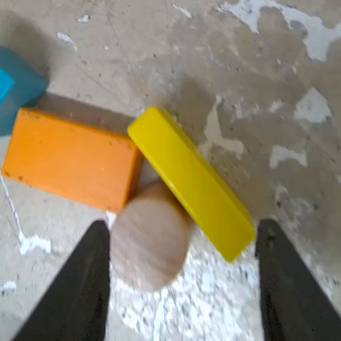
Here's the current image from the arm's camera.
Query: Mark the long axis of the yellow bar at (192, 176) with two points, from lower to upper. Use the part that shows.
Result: (246, 249) and (144, 111)
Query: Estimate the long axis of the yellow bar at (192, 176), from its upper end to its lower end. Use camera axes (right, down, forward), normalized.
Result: x=0.63, y=0.77, z=-0.02
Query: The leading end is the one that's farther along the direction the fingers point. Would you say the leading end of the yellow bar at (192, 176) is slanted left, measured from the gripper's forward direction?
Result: Yes
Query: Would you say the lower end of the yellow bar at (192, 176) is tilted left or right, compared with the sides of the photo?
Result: Right
